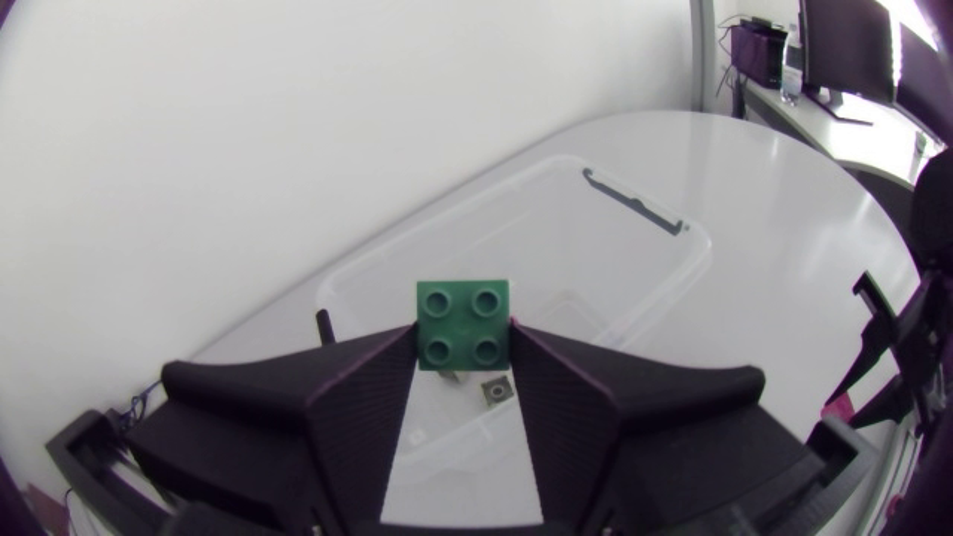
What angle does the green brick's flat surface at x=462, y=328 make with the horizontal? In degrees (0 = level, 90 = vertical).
42°
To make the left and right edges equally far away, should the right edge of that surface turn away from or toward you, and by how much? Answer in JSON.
{"turn": "away", "degrees": 3}
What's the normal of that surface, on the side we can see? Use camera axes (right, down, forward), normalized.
[-0.01, -0.06, -1.00]
